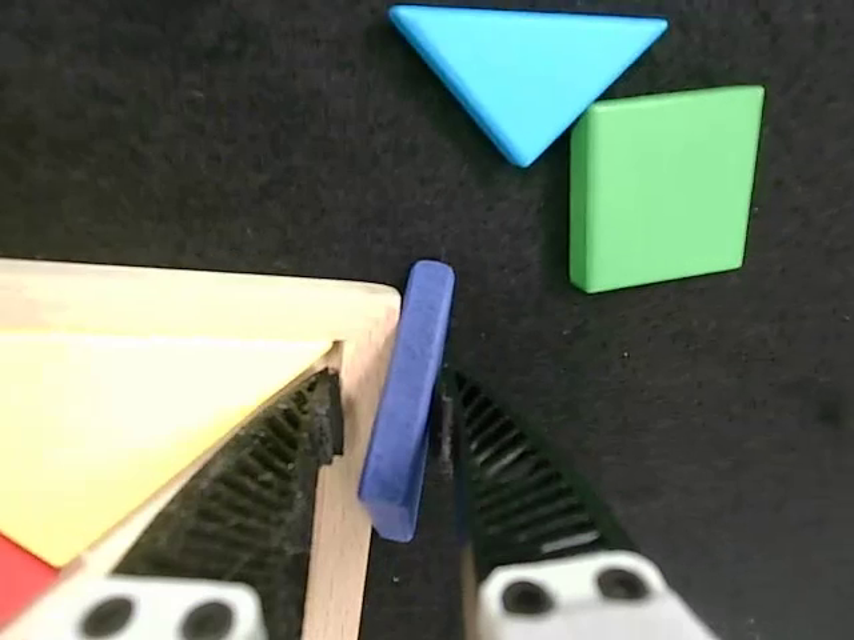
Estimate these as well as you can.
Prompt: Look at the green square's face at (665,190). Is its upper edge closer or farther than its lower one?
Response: Closer

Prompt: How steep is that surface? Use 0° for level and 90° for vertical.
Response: 2 degrees

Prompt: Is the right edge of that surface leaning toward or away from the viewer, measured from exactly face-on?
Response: Away from the viewer

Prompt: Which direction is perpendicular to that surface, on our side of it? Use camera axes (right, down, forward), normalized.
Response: [0.21, 0.35, -0.91]

